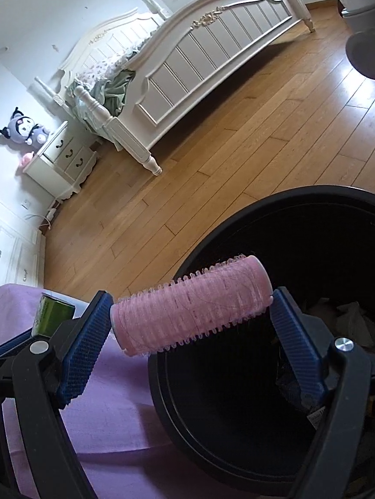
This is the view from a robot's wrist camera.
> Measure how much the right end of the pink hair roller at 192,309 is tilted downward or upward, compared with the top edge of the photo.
21 degrees upward
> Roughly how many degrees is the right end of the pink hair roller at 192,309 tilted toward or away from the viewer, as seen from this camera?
1 degree away from the viewer
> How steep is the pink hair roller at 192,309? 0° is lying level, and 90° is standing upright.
24 degrees
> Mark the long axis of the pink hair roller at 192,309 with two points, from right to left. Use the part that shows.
268,276 and 115,336
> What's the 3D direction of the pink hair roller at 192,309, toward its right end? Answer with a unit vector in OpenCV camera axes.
(0.93, -0.36, 0.08)
